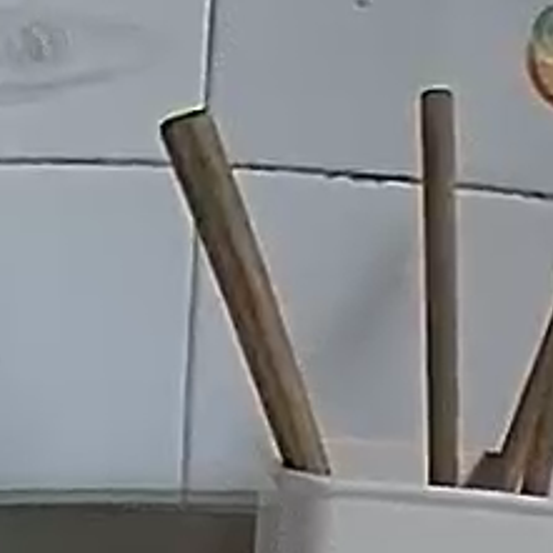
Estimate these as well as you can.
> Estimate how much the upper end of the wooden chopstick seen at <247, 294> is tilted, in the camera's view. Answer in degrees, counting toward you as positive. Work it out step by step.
Ends: upper <180, 113>; lower <312, 477>
Axis, lower to upper (right, down, forward): x=-0.29, y=-0.88, z=-0.38
Result: 23
